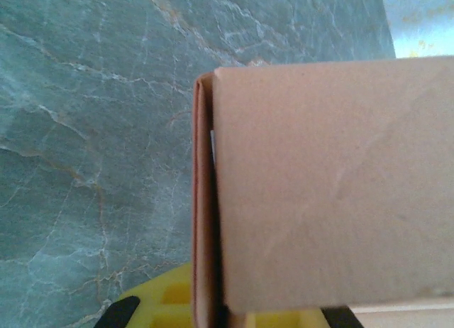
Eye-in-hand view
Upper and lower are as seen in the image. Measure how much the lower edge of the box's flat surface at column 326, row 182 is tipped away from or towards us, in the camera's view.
8° towards
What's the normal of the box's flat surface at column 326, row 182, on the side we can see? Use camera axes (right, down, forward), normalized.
(0.03, -0.19, -0.98)
